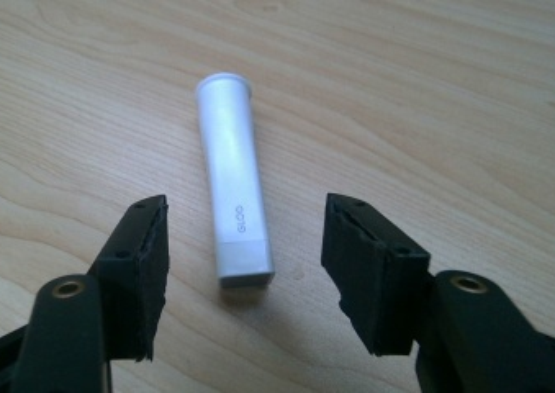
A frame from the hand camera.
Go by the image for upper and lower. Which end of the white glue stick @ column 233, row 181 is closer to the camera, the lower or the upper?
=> the lower end
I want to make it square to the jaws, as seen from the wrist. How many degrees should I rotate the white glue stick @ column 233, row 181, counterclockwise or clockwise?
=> turn it 9° clockwise
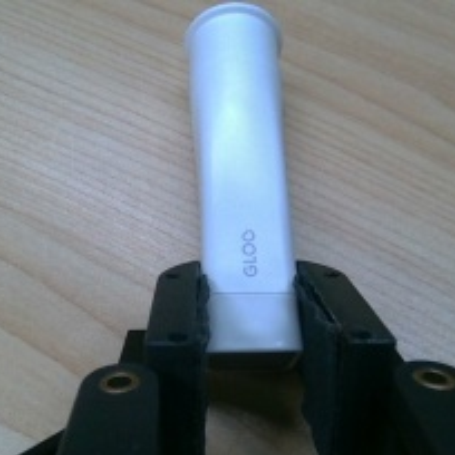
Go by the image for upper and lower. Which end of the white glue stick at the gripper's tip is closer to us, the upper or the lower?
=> the lower end
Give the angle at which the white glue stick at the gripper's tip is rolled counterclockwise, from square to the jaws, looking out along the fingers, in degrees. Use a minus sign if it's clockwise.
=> 3
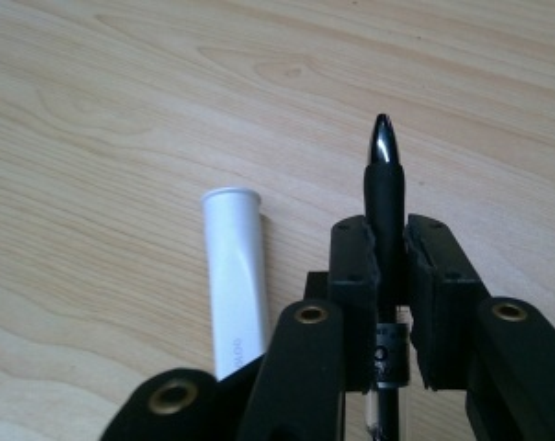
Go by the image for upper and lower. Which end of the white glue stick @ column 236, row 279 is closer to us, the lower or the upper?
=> the lower end
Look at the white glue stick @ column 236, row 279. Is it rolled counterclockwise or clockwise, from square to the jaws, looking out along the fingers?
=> counterclockwise
